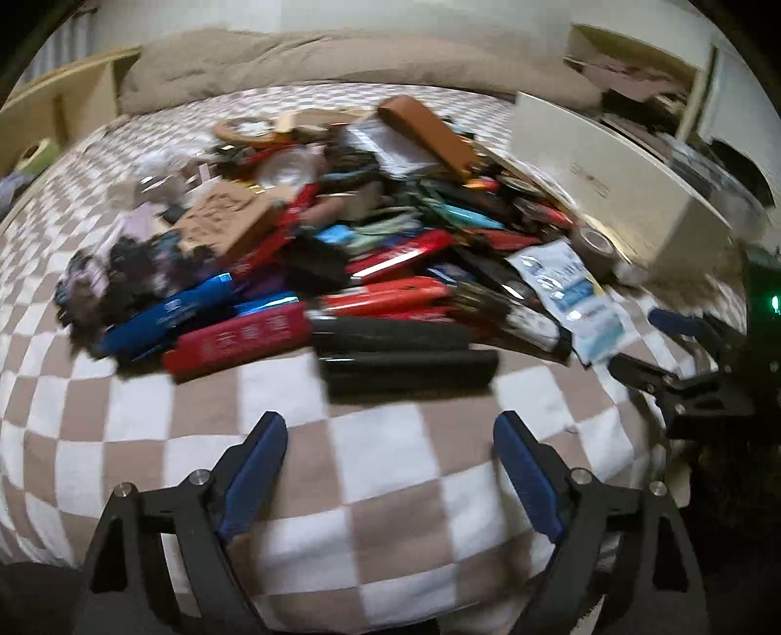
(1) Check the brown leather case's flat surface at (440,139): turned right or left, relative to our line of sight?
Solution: Right
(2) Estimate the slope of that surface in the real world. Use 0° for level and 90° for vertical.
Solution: 36°
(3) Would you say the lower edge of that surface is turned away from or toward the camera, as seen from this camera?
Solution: Toward
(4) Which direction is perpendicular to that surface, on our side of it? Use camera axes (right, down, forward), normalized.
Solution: [0.45, -0.11, -0.89]
